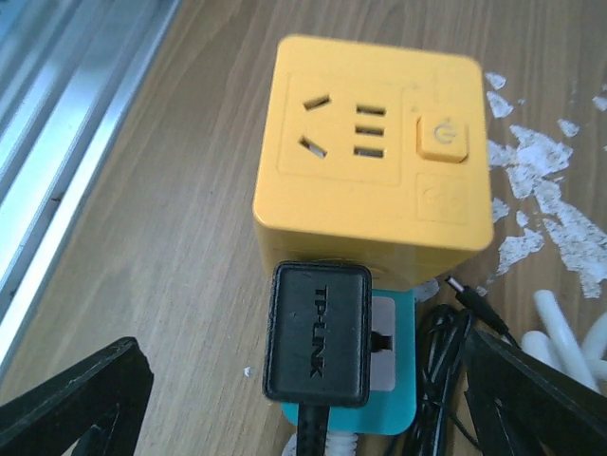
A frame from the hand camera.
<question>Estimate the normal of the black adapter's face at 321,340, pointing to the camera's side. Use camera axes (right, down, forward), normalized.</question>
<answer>[0.00, -0.32, -0.95]</answer>
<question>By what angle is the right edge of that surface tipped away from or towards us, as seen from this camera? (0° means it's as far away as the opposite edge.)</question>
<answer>2° away</answer>
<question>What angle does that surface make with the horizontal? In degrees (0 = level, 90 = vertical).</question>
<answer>1°</answer>
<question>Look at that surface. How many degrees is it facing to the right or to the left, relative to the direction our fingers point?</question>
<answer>1° right</answer>
